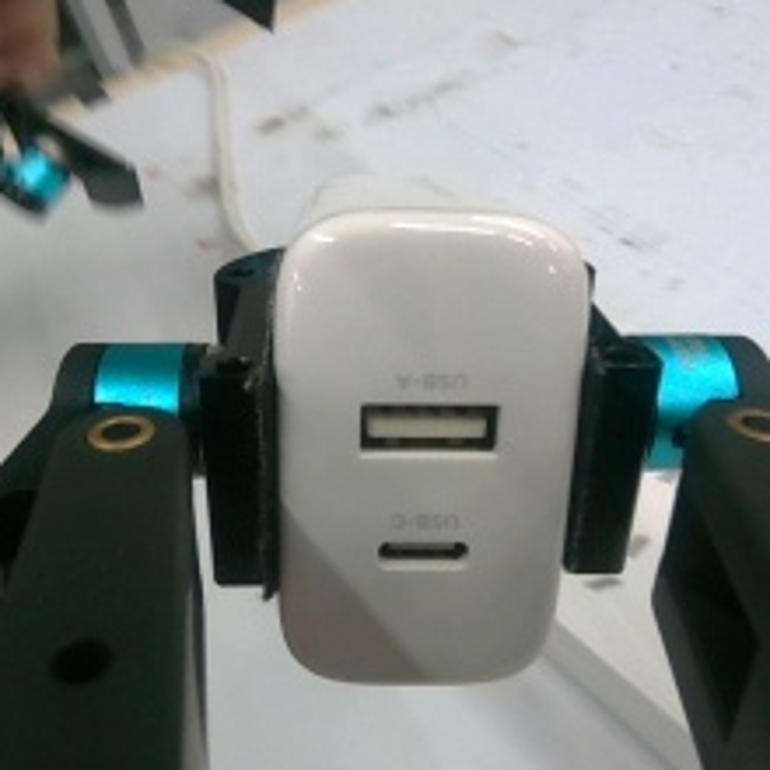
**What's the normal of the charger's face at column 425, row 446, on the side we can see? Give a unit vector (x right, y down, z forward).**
(0.04, 0.29, -0.96)

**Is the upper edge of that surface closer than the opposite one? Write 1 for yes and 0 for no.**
1

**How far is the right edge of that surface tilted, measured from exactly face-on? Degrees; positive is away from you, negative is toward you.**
5

